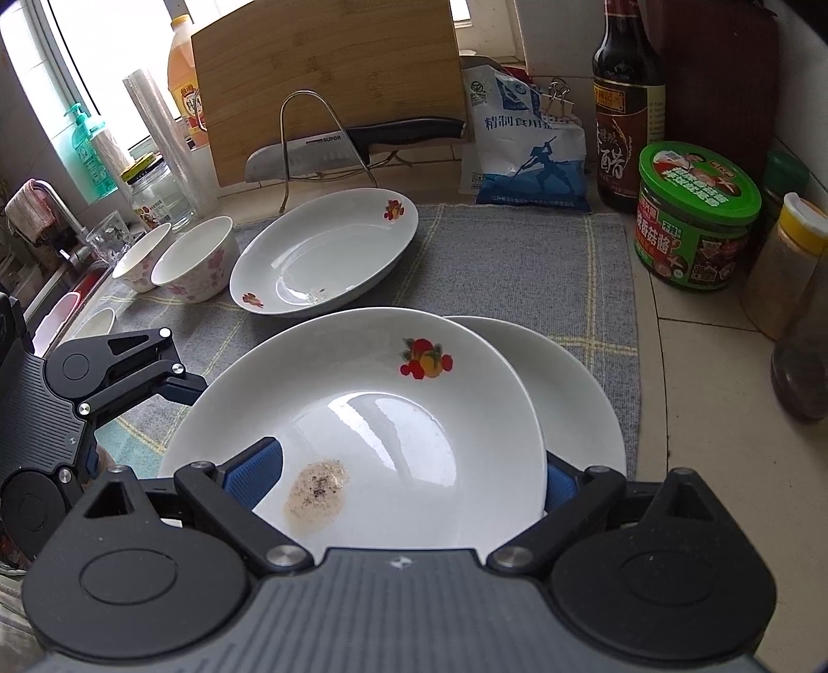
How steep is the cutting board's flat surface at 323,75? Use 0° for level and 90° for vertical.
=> 71 degrees.
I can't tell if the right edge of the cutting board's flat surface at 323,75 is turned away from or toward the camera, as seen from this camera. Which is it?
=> Toward the camera.
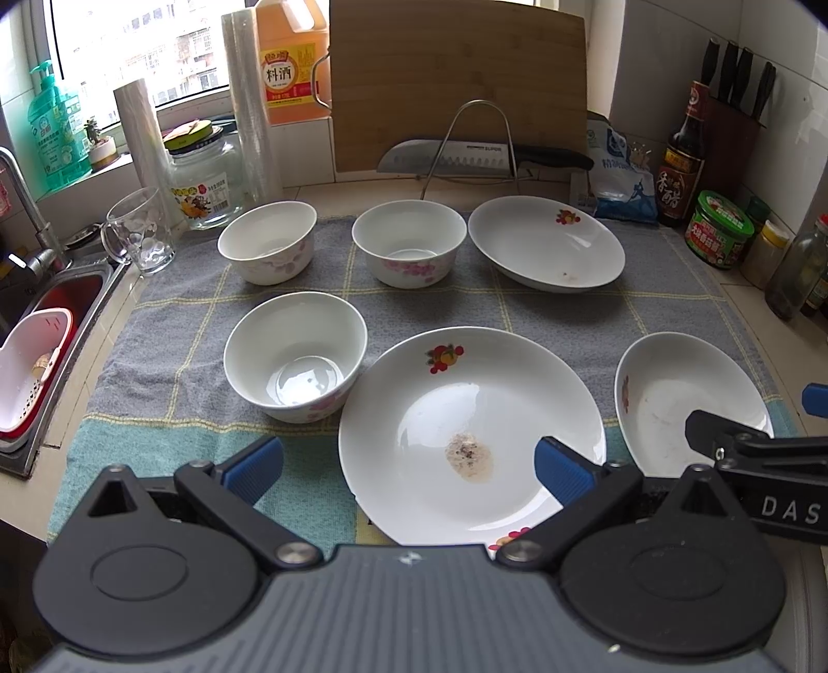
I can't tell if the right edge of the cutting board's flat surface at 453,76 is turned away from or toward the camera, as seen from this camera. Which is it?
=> Away from the camera.
